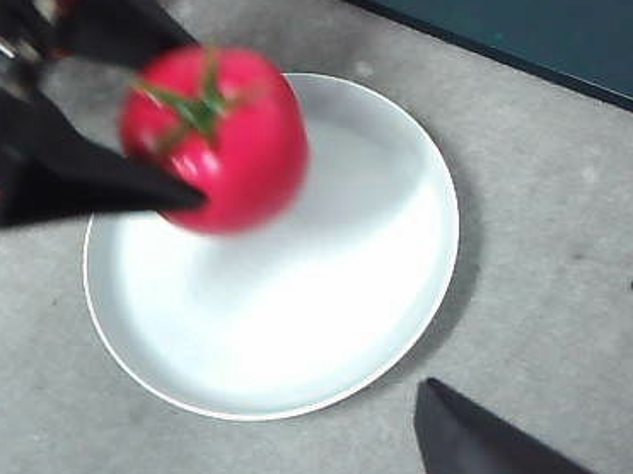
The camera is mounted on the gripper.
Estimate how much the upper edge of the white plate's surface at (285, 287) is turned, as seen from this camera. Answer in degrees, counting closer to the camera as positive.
-22
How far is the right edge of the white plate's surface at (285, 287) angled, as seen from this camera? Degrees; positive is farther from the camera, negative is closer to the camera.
-14
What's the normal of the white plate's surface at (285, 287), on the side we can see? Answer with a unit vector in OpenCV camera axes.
(-0.18, -0.42, -0.89)
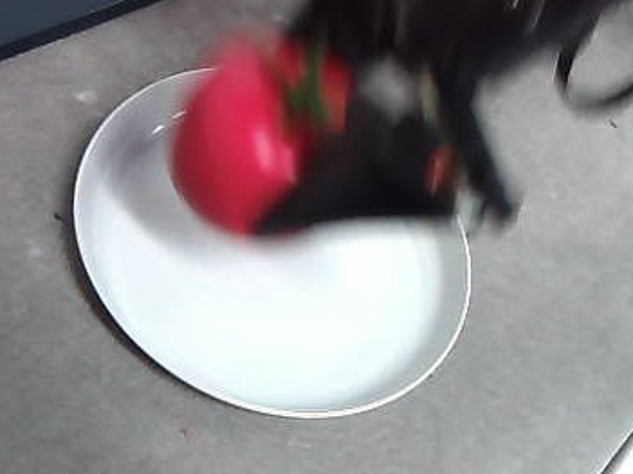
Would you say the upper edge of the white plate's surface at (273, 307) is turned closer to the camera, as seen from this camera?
No.
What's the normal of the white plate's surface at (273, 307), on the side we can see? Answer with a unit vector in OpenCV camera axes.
(0.33, -0.52, -0.79)
